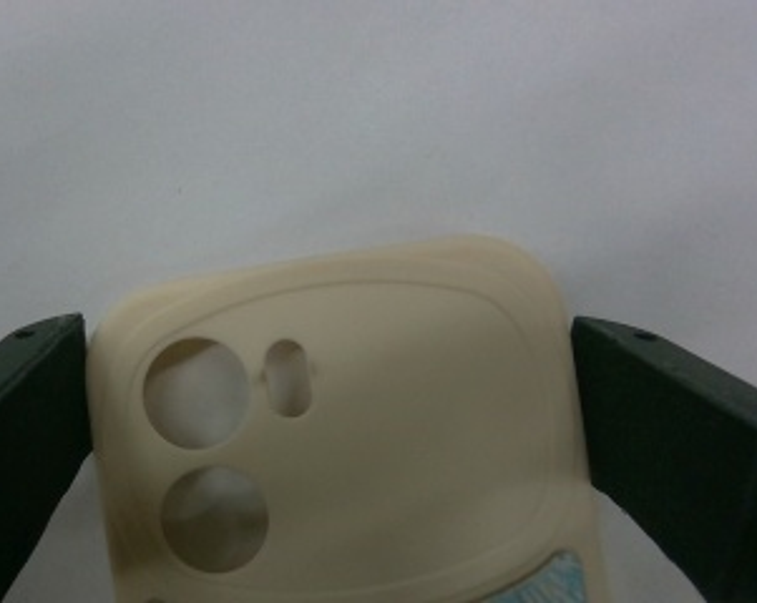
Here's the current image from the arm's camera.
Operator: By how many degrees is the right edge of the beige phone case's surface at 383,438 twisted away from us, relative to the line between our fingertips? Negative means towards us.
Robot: -2
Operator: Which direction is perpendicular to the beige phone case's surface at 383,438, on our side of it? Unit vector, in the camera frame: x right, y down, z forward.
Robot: (0.14, 0.02, -0.99)
